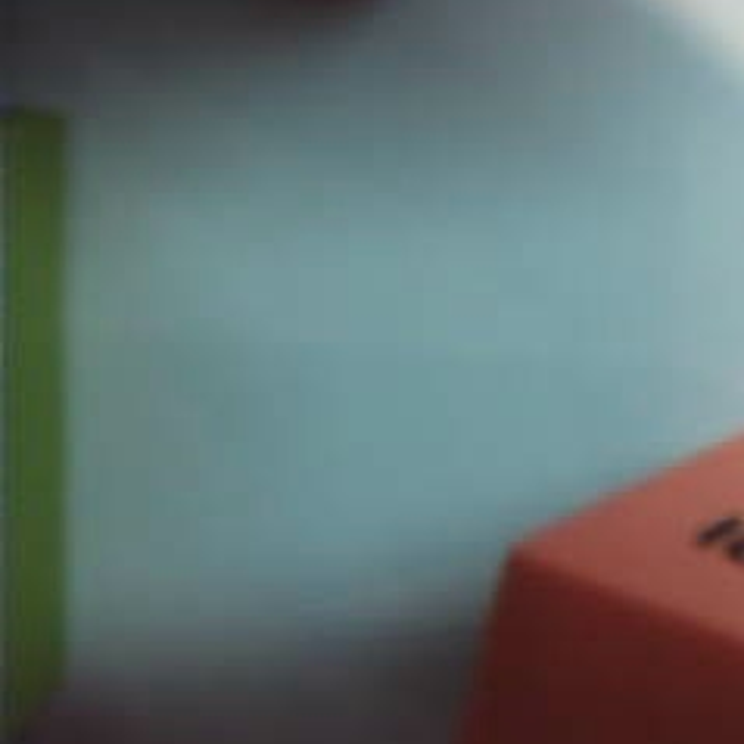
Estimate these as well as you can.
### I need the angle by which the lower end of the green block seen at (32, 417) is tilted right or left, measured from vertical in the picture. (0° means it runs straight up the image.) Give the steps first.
Ends: lower (33, 729); upper (33, 113)
Result: 0°.

